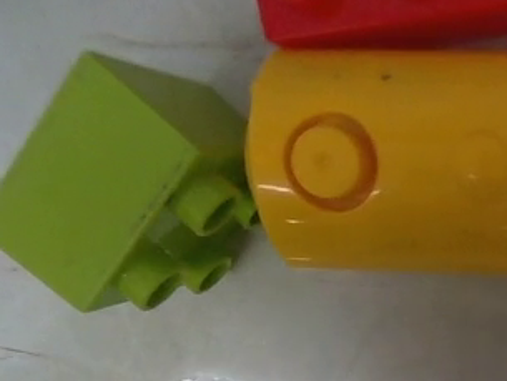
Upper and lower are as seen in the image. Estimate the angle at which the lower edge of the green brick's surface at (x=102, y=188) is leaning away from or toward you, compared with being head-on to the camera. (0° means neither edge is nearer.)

away by 3°

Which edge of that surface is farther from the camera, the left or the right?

left

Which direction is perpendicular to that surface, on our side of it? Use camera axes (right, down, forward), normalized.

(-0.44, 0.02, -0.90)

